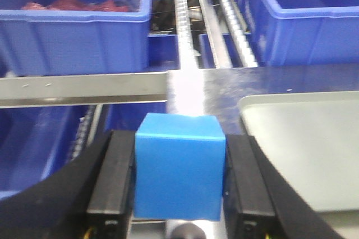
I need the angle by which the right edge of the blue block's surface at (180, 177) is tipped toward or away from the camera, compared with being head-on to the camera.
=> away by 3 degrees
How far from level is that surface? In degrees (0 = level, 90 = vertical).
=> 77 degrees
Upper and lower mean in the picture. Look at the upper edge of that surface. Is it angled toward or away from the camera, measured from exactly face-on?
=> toward
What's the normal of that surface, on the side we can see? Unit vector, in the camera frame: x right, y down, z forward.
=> [0.05, 0.43, -0.90]
